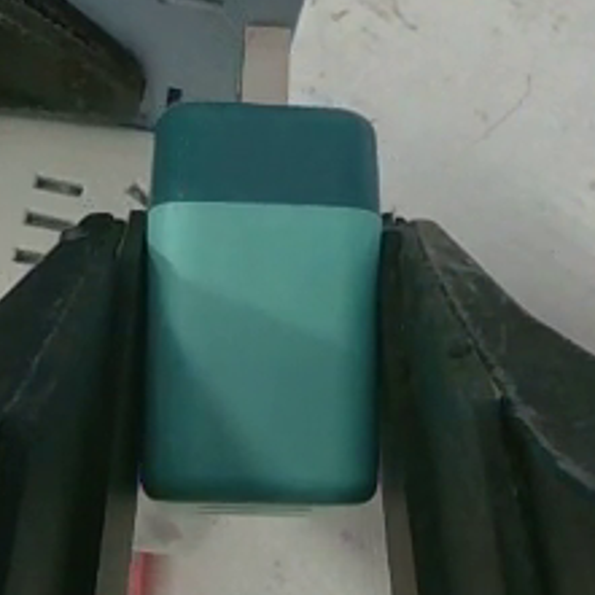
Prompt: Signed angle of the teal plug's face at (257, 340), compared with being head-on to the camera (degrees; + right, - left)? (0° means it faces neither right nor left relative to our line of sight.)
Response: 6

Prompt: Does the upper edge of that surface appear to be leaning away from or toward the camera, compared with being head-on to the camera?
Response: away from the camera

